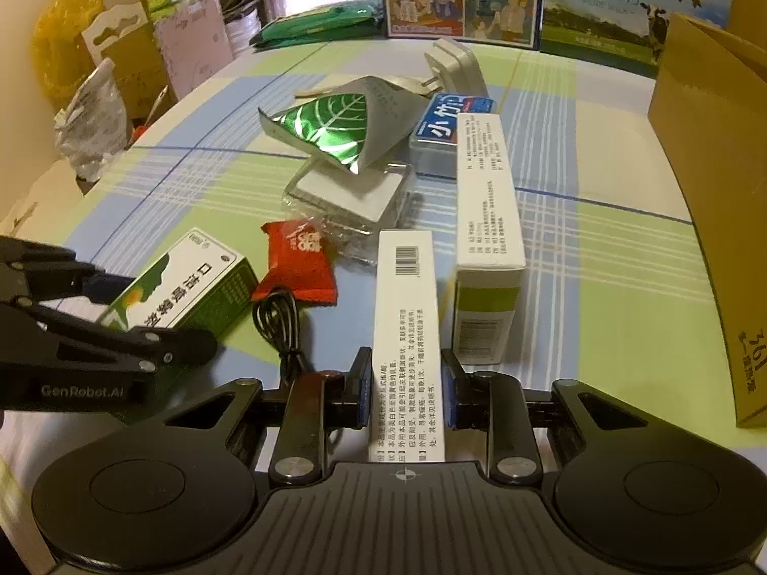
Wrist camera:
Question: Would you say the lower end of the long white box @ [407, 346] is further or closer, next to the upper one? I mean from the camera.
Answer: Closer

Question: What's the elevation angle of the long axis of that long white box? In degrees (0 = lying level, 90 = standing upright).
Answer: 3°

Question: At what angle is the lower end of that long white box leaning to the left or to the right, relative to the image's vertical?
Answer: To the right by 1°

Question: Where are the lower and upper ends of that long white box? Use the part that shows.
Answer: [409, 462] and [405, 229]

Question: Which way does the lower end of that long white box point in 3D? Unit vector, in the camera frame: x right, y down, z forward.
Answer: [-0.03, 0.77, -0.63]

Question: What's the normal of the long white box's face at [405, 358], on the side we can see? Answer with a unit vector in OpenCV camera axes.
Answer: [-0.10, -0.63, -0.77]

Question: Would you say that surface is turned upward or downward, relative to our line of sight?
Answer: Upward

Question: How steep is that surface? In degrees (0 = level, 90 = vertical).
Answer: 3°

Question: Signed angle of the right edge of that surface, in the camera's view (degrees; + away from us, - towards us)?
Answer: -4

